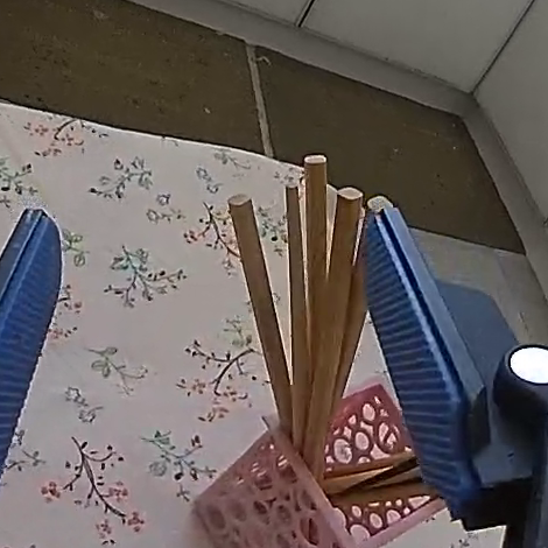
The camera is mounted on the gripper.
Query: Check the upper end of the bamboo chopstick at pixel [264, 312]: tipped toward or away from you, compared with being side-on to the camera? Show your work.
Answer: Ends: upper [238, 195]; lower [290, 429]
Axis, lower to upper (right, down, forward): x=-0.17, y=-0.81, z=-0.56
Result: toward me
